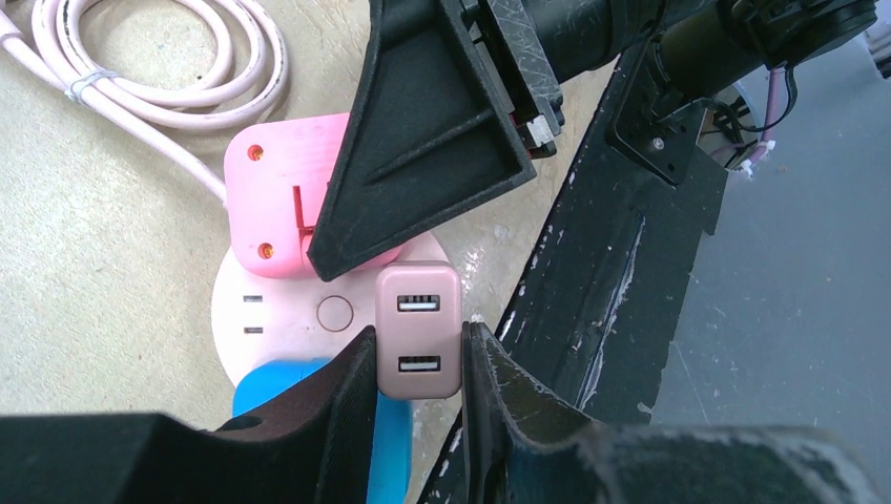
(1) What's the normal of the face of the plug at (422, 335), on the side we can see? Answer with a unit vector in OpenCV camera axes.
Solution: [0.01, 0.04, -1.00]
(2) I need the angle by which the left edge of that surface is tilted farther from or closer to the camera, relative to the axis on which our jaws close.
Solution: Closer to the camera by 1°.
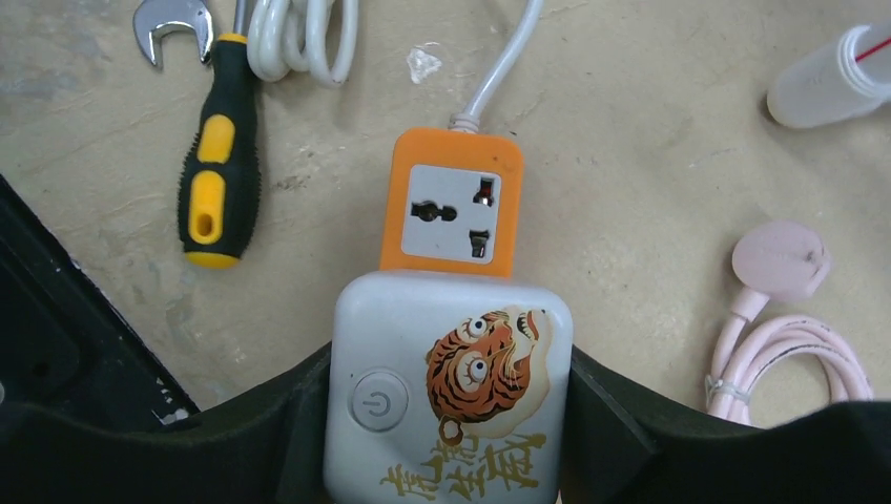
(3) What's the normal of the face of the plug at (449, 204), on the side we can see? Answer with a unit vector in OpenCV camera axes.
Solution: [0.04, -0.09, -0.99]
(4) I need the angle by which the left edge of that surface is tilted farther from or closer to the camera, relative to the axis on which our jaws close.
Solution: Closer to the camera by 3°.
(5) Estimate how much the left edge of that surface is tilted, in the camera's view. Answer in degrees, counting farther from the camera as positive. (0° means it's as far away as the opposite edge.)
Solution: -3
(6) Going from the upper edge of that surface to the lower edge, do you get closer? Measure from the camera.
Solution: Yes.
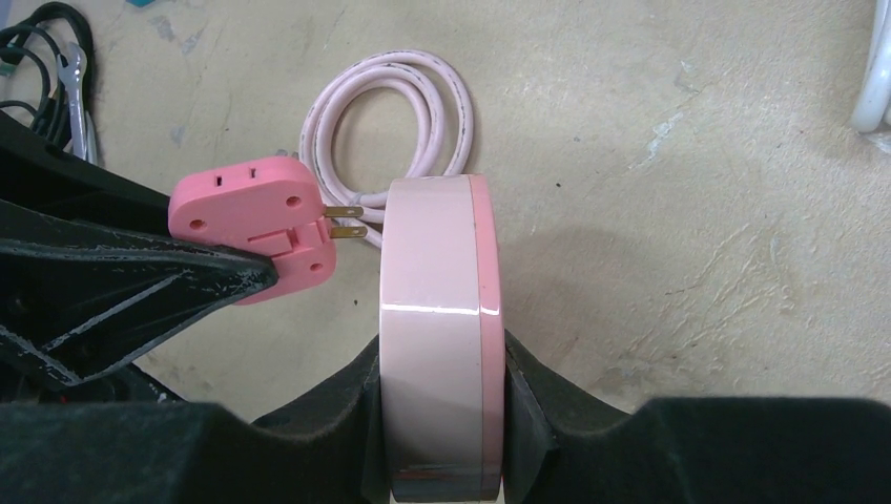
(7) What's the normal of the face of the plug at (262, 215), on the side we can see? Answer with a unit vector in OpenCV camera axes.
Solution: [0.36, 0.67, -0.65]
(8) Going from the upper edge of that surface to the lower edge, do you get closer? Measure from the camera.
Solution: No.
